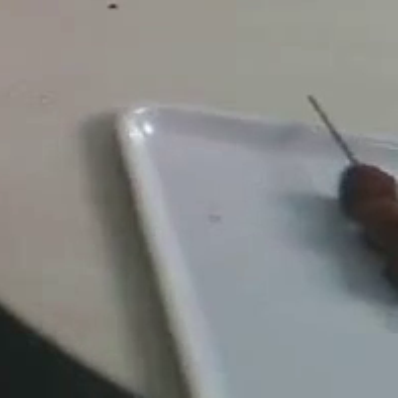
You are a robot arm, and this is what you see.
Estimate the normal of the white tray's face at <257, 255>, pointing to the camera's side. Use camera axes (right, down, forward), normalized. [0.30, -0.72, -0.63]
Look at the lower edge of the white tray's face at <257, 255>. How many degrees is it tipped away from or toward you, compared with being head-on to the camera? toward me by 47 deg
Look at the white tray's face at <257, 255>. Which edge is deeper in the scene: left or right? the right edge
